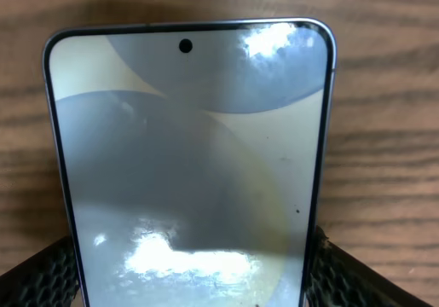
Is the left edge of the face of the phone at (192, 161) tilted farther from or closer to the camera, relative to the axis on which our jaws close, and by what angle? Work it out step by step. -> Normal (right, down, forward): (0.10, 0.29, -0.95)
Line between the fingertips: (0.99, 0.01, 0.13)
Result: 1 deg farther from the camera
